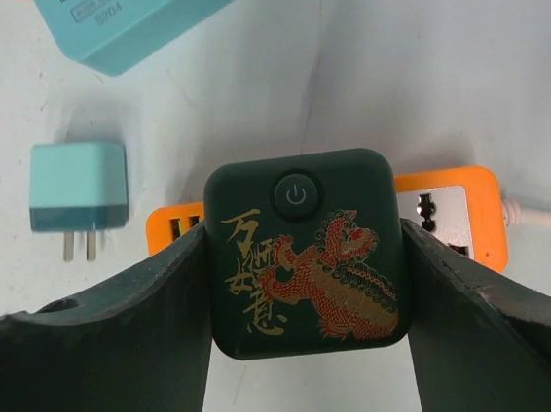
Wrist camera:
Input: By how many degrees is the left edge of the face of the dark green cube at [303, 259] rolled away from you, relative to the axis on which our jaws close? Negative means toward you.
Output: 2
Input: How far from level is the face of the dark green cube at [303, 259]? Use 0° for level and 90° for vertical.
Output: 14 degrees
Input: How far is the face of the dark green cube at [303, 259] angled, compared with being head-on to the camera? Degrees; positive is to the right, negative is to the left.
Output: -3
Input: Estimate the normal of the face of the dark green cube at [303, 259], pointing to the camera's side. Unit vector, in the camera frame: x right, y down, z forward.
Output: (-0.11, -0.16, -0.98)
